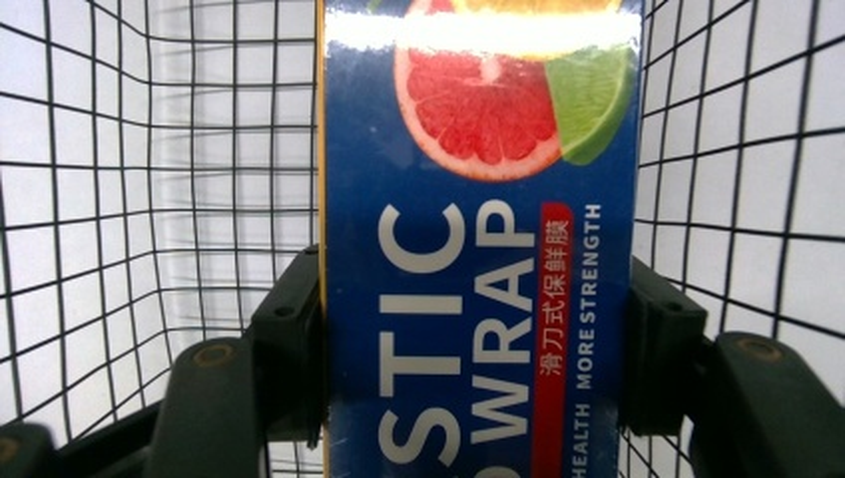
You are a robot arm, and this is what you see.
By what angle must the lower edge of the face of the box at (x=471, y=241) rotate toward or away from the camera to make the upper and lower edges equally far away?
Turn it toward the camera by 5°

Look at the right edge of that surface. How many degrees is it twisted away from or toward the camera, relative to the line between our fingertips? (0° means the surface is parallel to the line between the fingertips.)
Toward by 1°

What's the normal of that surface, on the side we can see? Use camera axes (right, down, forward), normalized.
[-0.01, 0.08, -1.00]

